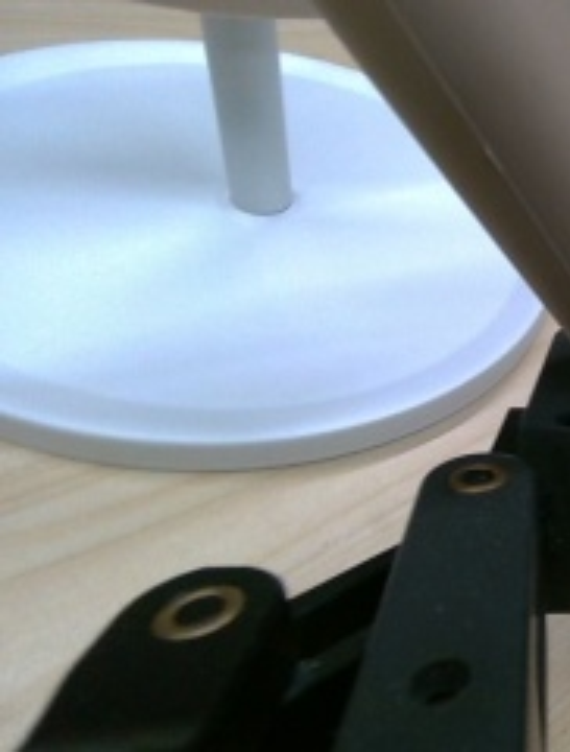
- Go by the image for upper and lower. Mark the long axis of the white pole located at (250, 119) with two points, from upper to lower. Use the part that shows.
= (236, 16) and (262, 214)
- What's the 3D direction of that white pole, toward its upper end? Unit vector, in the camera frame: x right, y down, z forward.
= x=-0.08, y=-0.67, z=-0.74
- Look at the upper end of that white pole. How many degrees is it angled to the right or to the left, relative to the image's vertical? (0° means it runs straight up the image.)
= left by 7 deg
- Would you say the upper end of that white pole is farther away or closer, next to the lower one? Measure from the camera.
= closer
